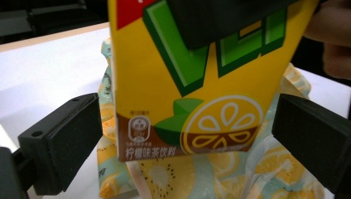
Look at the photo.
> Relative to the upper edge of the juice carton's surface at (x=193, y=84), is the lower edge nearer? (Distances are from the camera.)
Nope.
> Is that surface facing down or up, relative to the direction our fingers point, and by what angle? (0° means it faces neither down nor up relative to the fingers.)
14 degrees down.
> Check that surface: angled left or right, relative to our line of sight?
Right.
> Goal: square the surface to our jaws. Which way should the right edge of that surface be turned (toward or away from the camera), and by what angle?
Turn it 10 degrees toward the camera.
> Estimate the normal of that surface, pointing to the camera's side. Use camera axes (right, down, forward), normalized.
(0.18, 0.51, -0.84)
